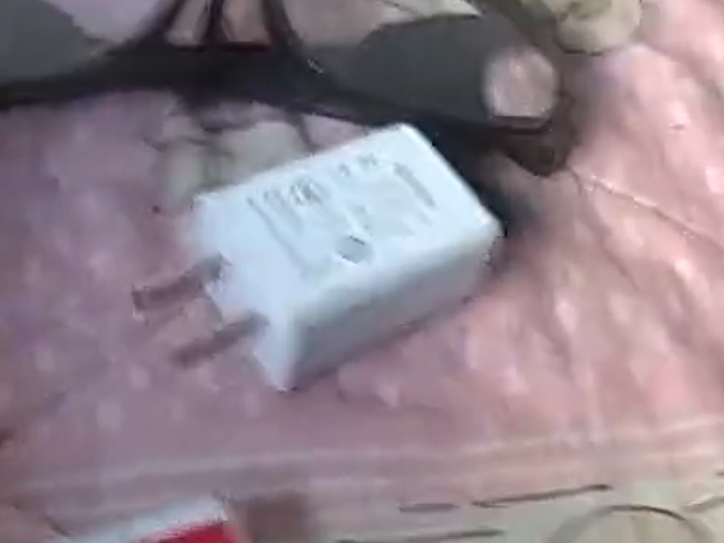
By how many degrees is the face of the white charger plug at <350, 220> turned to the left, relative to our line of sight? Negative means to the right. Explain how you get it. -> Normal (right, down, forward): x=0.17, y=-0.58, z=-0.79
Result: -12
